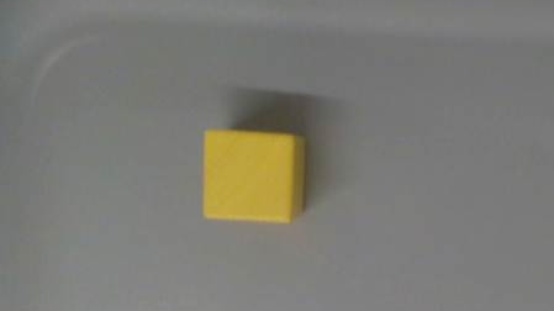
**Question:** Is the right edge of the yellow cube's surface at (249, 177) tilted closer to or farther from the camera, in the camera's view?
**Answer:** closer

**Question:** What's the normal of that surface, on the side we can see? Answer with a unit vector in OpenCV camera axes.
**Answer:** x=-0.16, y=-0.02, z=-0.99

